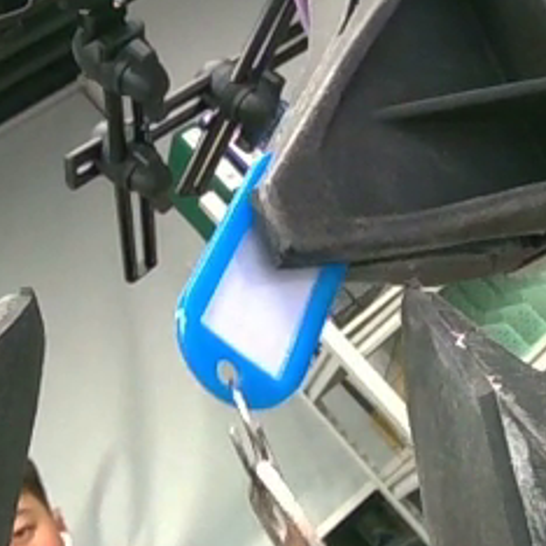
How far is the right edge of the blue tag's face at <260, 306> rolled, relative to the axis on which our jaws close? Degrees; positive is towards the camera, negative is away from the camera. -33
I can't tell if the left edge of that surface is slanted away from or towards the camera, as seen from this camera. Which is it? Towards
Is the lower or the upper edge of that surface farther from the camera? Upper
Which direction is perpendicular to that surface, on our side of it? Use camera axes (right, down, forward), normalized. (0.55, -0.39, -0.74)
